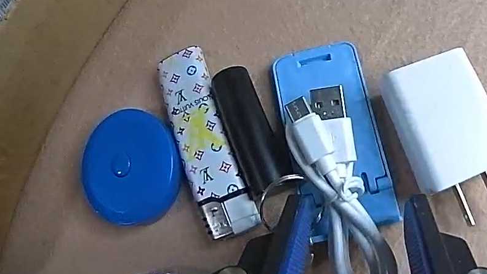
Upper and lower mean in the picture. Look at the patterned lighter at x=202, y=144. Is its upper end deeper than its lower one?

Yes.

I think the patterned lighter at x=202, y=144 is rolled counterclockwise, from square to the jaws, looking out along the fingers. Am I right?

Yes.

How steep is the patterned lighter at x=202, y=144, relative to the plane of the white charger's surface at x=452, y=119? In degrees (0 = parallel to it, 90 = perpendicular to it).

2 degrees.

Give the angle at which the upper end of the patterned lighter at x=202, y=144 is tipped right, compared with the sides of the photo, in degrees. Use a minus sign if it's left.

-17

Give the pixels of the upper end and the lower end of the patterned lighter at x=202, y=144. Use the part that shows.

x=177, y=51 and x=234, y=236

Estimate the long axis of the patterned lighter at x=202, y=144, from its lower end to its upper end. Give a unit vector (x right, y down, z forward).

x=-0.32, y=-0.90, z=0.30

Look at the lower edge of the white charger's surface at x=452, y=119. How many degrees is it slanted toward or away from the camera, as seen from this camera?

Toward by 16 degrees.

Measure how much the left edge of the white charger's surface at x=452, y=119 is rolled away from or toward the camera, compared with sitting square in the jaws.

Away by 2 degrees.

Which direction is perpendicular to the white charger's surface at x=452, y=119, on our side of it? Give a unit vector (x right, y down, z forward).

x=-0.31, y=-0.23, z=-0.92

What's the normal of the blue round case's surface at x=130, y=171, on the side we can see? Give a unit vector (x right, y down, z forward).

x=-0.24, y=-0.22, z=-0.94

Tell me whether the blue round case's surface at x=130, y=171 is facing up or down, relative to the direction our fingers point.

Up.

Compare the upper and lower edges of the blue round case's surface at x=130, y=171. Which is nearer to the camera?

Lower.

